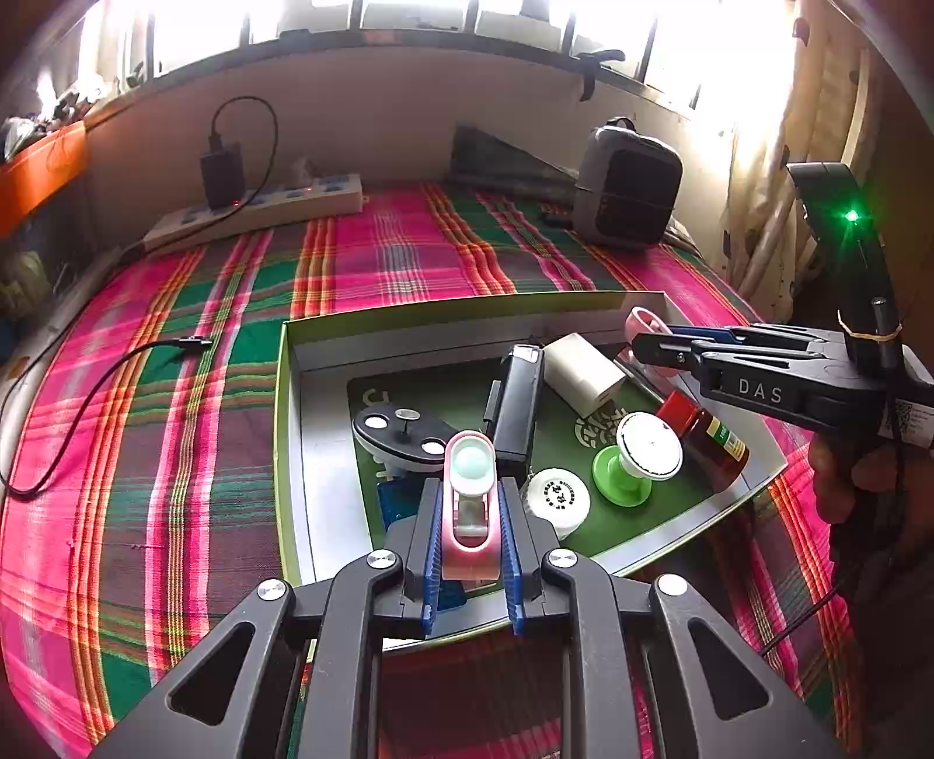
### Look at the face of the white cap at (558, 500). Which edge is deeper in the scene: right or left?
Right

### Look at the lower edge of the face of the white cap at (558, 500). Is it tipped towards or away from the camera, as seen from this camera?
Towards

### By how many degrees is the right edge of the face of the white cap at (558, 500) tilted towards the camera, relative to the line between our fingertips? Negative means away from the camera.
-8

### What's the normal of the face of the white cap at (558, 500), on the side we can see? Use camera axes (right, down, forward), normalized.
[0.15, -0.65, -0.74]

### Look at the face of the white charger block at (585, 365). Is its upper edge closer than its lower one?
No

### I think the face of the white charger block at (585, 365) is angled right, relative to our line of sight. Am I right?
Yes

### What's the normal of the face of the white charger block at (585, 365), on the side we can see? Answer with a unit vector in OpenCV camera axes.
[0.11, -0.66, -0.75]

